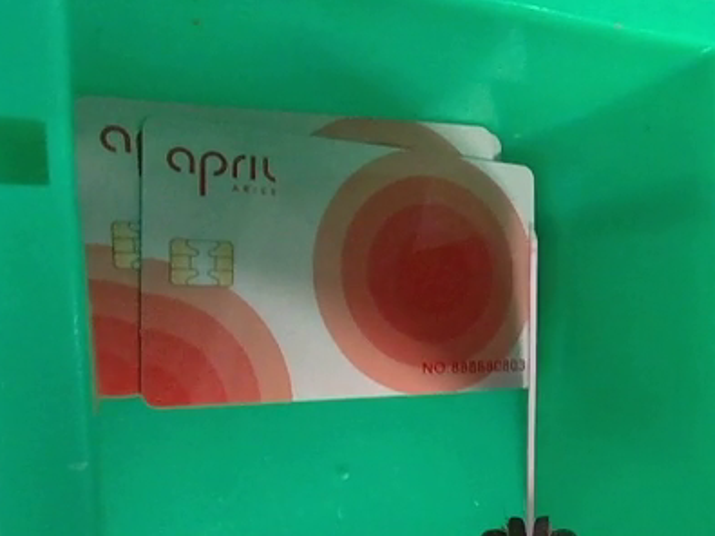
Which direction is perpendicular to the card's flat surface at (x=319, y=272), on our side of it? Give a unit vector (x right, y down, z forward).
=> (0.32, -0.04, -0.95)
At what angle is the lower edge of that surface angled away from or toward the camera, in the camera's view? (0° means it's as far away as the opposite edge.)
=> 2° toward the camera
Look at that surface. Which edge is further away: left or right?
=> The right edge
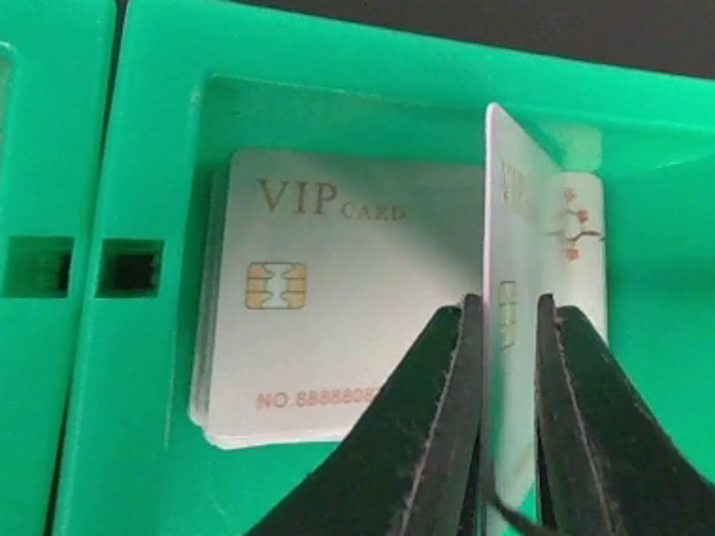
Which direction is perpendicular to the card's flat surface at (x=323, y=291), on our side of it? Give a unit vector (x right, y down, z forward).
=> (0.26, 0.05, -0.97)
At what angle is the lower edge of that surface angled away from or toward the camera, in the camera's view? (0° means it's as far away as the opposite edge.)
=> 5° away from the camera
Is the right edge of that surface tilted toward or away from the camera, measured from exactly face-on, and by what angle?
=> 12° away from the camera
